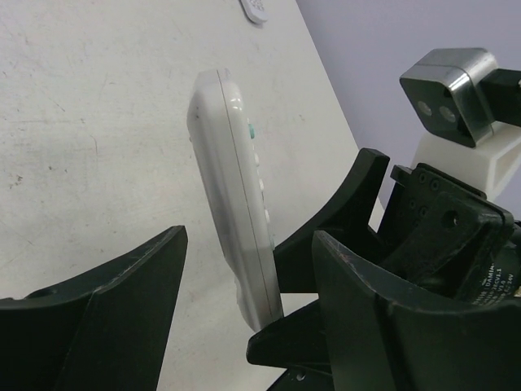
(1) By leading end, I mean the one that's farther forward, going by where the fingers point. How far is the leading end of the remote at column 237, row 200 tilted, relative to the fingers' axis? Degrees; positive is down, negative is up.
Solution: -68
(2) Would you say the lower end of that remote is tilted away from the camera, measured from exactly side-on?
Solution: Yes
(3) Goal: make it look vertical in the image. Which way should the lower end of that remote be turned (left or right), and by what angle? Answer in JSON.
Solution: {"turn": "left", "degrees": 13}
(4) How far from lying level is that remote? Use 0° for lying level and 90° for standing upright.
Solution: 28°
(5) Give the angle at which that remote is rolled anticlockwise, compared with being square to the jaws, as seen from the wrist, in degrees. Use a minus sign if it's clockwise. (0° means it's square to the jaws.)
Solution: 10
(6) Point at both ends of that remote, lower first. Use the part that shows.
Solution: column 266, row 329 and column 208, row 71
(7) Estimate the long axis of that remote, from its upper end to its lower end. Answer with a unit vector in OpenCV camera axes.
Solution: x=0.16, y=0.87, z=0.46
